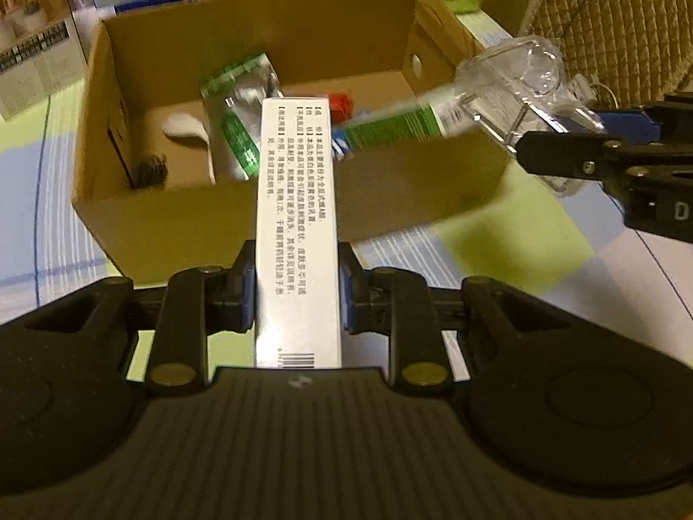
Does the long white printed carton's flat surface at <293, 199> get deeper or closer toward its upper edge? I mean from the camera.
Deeper
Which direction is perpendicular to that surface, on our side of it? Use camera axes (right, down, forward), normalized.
x=0.12, y=-0.30, z=-0.94
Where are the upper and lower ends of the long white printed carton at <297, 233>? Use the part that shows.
<294, 97> and <301, 368>
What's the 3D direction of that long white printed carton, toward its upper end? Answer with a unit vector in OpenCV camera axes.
x=-0.07, y=-0.96, z=0.28
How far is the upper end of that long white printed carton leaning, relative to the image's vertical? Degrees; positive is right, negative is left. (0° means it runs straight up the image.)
-2
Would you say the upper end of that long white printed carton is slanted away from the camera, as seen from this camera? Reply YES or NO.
YES
